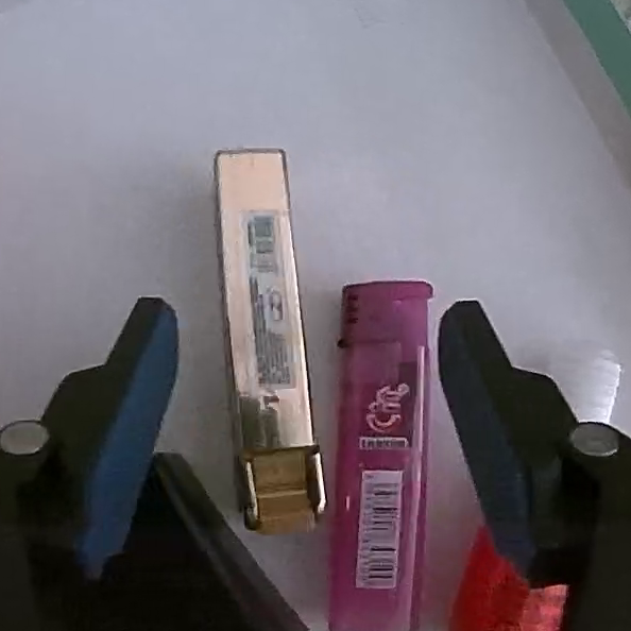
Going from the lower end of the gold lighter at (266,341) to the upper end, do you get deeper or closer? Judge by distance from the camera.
deeper

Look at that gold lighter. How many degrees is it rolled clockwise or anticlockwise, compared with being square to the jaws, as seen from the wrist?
8° anticlockwise

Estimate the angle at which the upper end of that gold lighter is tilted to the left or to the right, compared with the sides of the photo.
5° to the left

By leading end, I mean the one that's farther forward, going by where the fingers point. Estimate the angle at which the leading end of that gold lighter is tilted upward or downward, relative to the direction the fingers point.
50° upward

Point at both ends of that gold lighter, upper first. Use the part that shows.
(249,147) and (286,532)

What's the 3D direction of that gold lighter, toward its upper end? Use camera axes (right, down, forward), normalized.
[-0.11, -0.98, 0.17]

